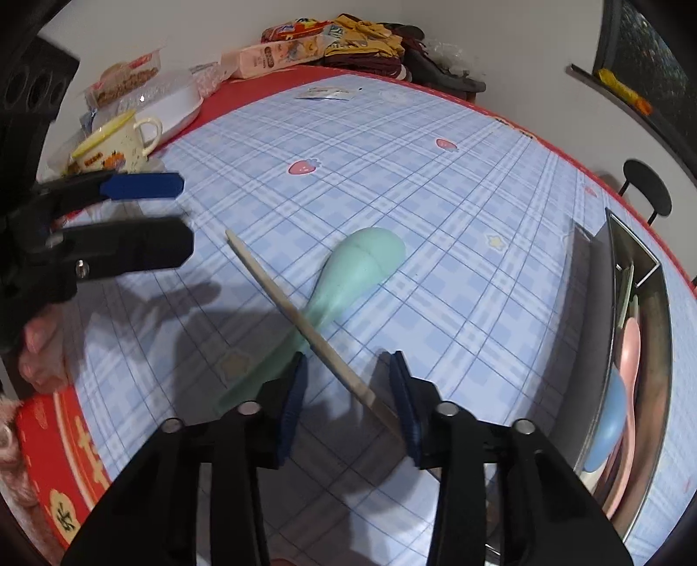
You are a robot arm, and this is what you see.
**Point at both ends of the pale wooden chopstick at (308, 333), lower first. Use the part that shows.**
(398, 429) and (226, 230)

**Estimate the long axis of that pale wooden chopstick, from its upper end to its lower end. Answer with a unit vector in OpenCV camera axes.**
x=0.66, y=0.62, z=-0.41

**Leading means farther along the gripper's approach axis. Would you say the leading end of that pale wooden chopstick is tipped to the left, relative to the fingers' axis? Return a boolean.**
True

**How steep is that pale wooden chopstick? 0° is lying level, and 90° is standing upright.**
1°

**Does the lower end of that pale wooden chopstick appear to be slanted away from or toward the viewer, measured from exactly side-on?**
Toward

